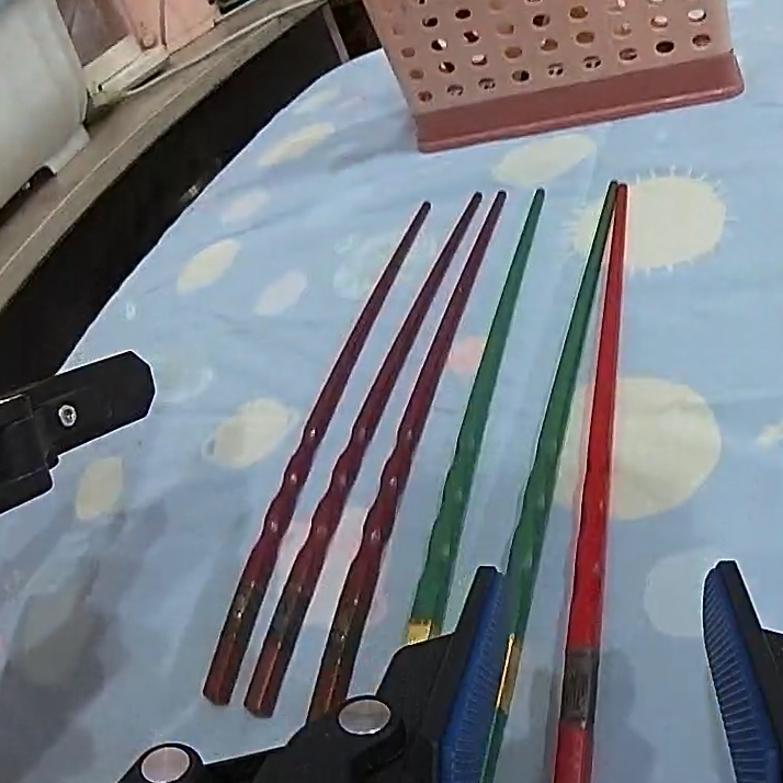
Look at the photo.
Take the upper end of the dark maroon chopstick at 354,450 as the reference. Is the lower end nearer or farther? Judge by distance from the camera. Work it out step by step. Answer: Ends: lower 255,714; upper 478,193
Axis, upper to lower (right, down, forward): (-0.34, 0.76, -0.55)
Result: Nearer
